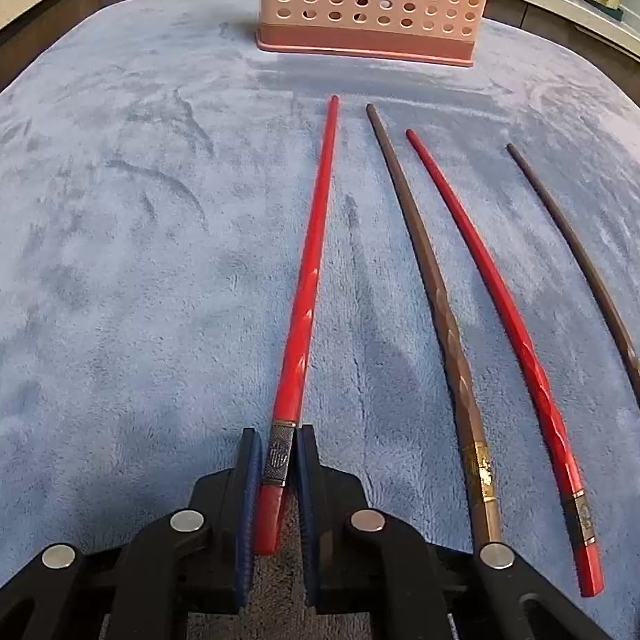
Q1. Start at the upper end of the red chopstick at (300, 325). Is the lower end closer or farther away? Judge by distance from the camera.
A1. closer

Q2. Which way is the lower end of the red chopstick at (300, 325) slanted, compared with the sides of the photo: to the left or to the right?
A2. to the left

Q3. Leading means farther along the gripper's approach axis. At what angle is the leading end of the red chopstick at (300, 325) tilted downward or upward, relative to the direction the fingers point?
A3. upward by 44°

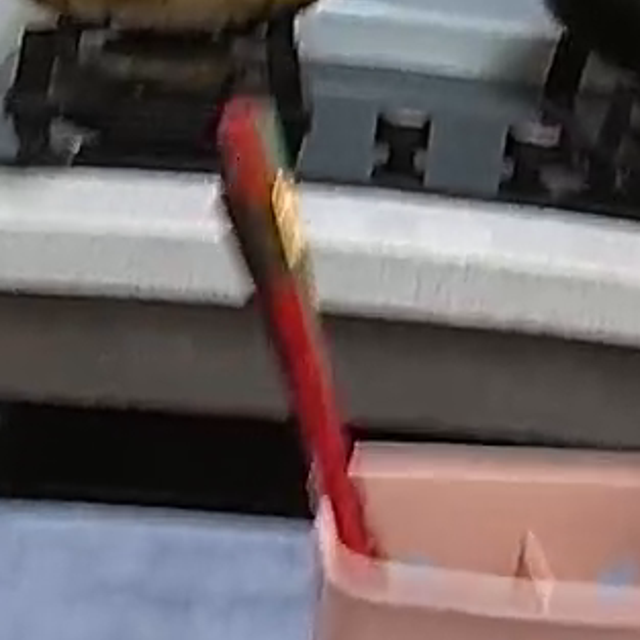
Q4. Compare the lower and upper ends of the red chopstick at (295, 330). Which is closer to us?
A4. the upper end

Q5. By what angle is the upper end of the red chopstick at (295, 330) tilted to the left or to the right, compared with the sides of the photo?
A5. to the left by 15°

